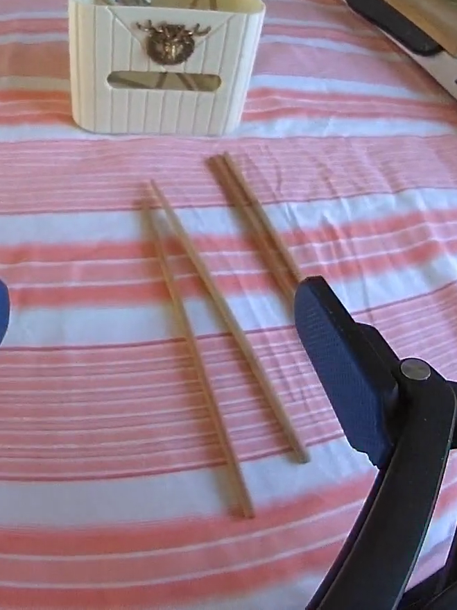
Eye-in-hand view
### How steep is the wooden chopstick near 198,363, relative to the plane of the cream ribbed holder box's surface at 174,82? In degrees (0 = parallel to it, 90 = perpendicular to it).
78°.

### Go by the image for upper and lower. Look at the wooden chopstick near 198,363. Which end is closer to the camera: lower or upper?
The lower end.

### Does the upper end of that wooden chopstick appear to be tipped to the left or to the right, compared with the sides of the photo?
To the left.

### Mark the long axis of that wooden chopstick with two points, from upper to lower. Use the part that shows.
144,204 and 252,518

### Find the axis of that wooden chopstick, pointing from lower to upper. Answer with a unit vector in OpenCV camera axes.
(-0.35, -0.85, 0.39)

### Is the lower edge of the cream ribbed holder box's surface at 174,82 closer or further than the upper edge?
Further.

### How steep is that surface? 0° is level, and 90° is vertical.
90°.

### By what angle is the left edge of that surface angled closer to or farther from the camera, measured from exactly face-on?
6° closer to the camera.

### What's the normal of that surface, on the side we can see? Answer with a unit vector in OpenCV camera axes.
(0.15, 0.88, -0.45)

